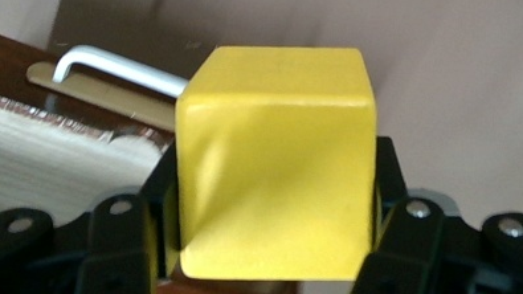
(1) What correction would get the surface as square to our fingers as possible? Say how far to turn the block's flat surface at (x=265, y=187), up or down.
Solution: 0 deg
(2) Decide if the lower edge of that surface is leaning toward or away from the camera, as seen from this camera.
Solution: away
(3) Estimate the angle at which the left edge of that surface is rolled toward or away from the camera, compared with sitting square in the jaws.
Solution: 1 deg toward
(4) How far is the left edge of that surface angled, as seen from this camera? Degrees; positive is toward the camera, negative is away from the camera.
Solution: -4
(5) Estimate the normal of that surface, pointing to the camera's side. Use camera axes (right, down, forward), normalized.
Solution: [-0.07, 0.41, -0.91]
